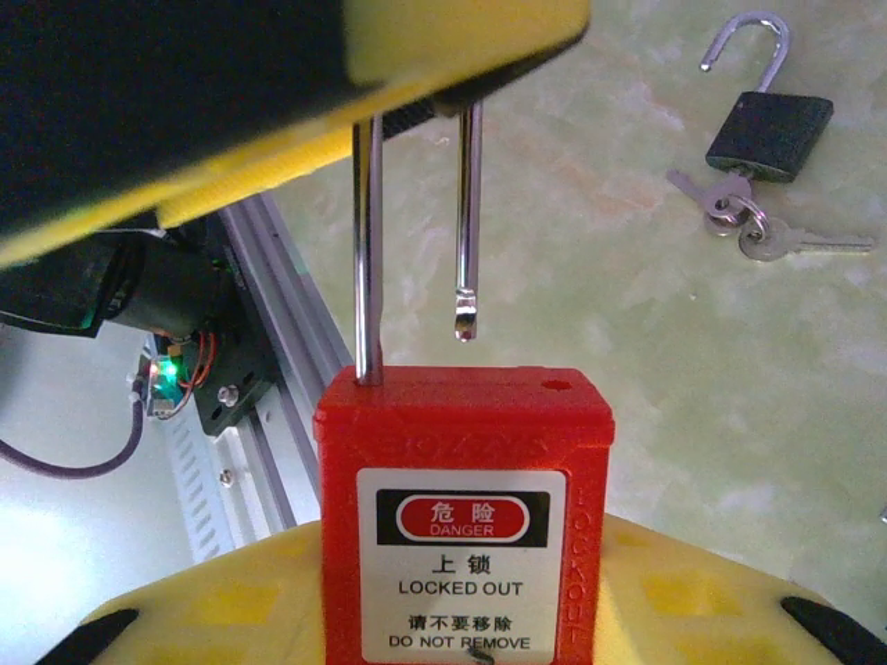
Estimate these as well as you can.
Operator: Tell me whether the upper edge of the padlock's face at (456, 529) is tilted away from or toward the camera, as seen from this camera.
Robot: toward the camera
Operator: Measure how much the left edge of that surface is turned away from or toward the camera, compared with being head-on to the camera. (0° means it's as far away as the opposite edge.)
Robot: 0 deg
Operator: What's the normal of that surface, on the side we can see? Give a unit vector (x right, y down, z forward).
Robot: x=-0.02, y=0.17, z=-0.98
